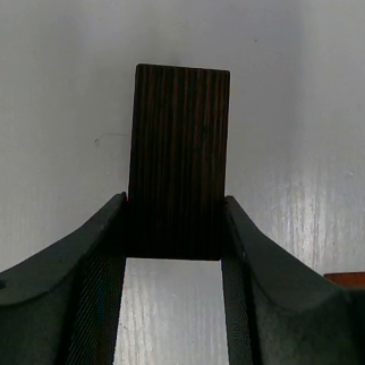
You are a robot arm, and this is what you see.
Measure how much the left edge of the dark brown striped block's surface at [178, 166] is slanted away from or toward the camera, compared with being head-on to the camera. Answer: 1° toward
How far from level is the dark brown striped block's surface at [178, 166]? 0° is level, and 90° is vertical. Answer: 4°
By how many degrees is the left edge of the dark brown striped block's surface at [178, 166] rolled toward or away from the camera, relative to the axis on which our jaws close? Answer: 3° toward
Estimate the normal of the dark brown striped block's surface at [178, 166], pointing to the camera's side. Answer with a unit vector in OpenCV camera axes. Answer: (0.03, 0.02, -1.00)
